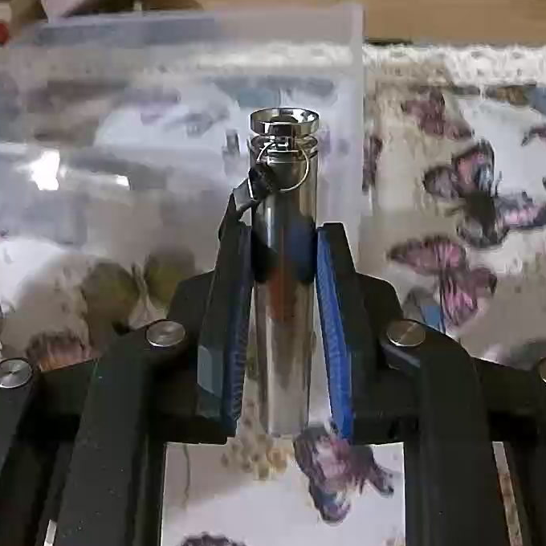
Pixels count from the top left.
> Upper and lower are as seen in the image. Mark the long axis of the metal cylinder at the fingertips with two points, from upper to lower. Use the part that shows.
291,107 and 282,435
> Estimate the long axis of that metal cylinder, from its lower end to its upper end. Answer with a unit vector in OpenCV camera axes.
x=0.02, y=-0.96, z=-0.27
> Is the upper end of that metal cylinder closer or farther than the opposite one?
Closer.
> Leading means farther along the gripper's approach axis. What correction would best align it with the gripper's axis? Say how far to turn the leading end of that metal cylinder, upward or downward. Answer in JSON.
{"turn": "down", "degrees": 73}
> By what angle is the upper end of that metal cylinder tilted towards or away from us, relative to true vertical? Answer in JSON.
{"direction": "away", "degrees": 37}
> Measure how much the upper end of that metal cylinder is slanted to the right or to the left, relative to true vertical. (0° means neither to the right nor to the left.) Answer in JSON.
{"direction": "right", "degrees": 11}
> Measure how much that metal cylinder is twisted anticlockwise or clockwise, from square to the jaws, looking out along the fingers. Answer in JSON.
{"direction": "clockwise", "degrees": 1}
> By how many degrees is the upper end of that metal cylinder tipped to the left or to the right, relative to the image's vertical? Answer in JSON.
{"direction": "right", "degrees": 1}
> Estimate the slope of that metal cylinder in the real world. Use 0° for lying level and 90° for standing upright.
52 deg.
